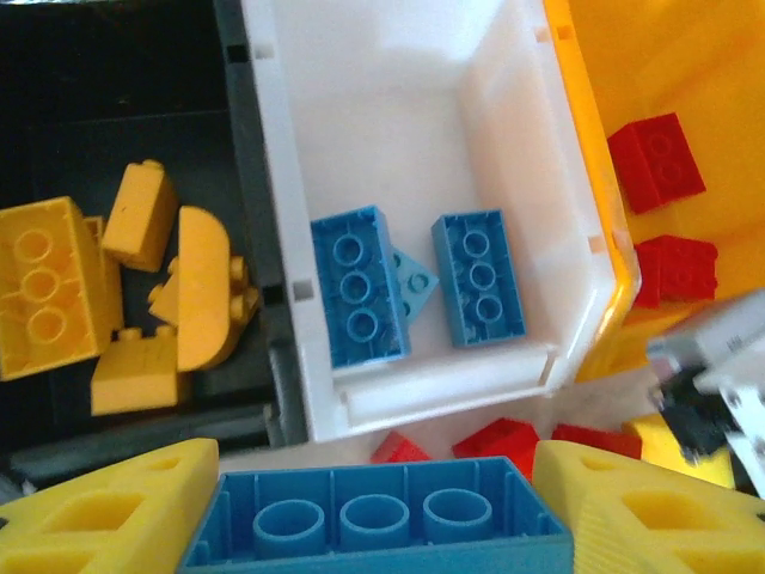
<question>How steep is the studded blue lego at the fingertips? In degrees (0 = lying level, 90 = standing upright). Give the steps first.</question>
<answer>Ends: right [566, 506]; left [184, 523]
Axis, left to right (right, down, forward): [1.00, -0.06, -0.02]
Up: [0.18, -0.15, -0.97]
Result: 12 degrees</answer>
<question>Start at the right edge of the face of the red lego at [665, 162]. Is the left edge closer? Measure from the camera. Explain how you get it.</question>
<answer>Normal (right, down, forward): [0.09, -0.09, -0.99]
Result: yep</answer>
